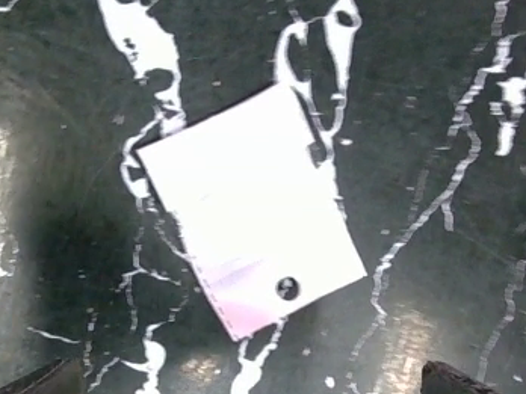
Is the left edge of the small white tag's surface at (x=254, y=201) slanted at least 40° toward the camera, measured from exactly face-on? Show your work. Normal (right, down, forward): [0.28, 0.03, -0.96]
Result: No.
